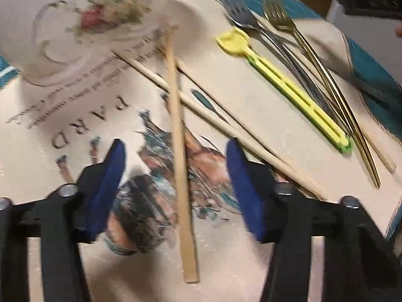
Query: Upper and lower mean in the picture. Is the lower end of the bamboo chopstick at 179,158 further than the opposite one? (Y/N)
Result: N
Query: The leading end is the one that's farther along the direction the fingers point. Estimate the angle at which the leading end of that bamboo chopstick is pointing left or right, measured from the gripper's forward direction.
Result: left by 5°
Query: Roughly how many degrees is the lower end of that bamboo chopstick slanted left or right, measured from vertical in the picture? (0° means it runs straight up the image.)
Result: right by 5°
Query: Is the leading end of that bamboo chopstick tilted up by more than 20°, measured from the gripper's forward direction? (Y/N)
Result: Y
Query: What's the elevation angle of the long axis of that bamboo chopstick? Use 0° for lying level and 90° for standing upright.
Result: 0°
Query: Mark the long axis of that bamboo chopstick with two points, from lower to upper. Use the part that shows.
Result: 190,282 and 168,32
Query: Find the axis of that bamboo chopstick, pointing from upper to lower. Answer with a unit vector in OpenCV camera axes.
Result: x=0.13, y=0.92, z=-0.37
